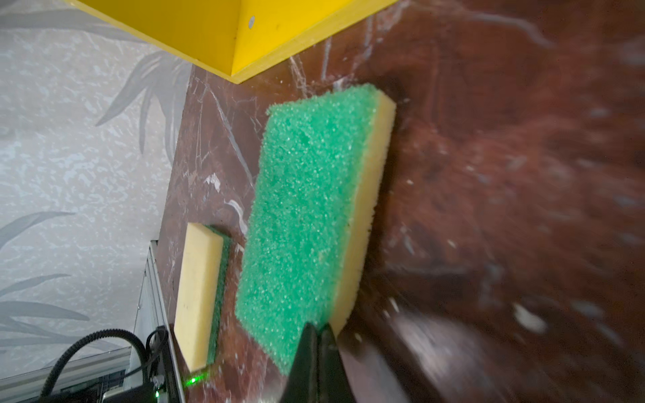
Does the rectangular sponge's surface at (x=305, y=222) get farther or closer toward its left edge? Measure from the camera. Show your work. Normal (right, down, forward): [-0.65, -0.11, -0.75]
Result: Farther.
